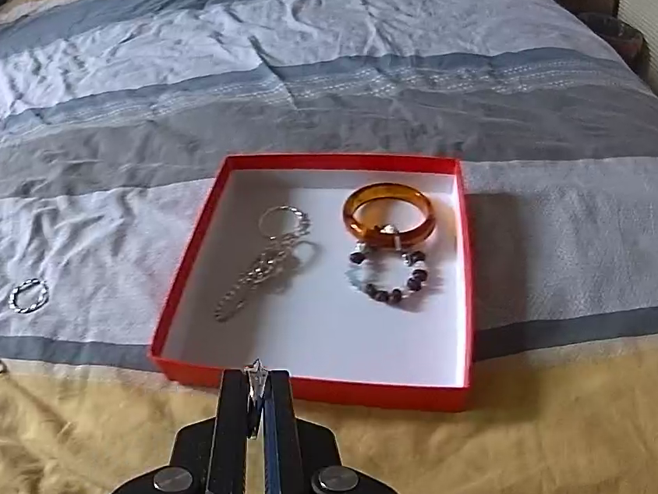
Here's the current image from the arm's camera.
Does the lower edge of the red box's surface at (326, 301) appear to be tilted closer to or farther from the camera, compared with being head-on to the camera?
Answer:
Closer
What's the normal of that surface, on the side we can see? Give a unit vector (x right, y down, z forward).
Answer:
[-0.08, -0.63, -0.77]
